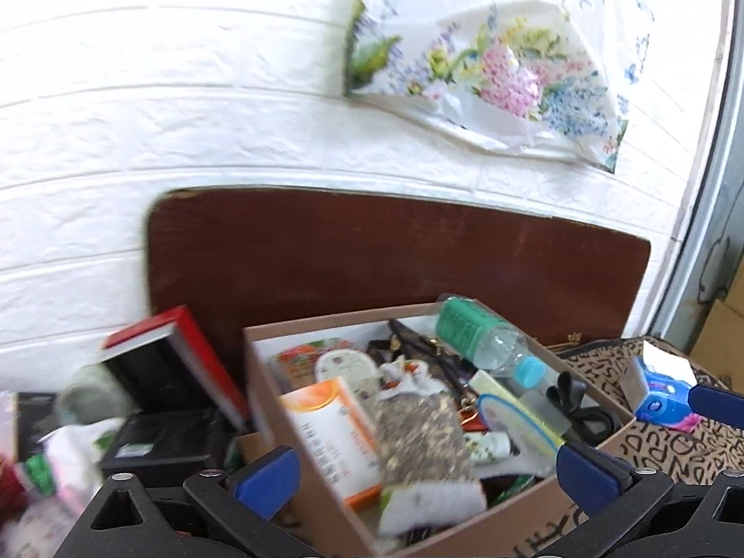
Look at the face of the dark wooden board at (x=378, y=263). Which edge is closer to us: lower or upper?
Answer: Upper.
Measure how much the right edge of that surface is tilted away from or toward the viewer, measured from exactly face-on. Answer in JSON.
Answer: {"direction": "away", "degrees": 27}
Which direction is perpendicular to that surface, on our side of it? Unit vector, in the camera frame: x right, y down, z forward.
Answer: (0.42, 0.35, -0.84)
